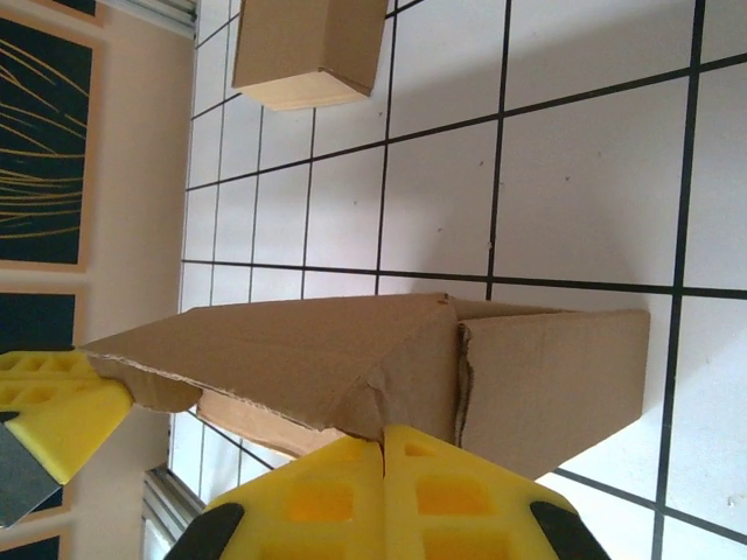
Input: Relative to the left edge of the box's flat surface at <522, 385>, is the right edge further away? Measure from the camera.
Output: yep
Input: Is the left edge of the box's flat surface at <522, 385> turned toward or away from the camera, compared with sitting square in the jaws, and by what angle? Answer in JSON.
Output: {"direction": "toward", "degrees": 43}
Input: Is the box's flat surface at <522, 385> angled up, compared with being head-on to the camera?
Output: nope
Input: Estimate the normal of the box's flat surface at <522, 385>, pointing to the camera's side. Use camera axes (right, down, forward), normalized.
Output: x=0.67, y=0.09, z=-0.74
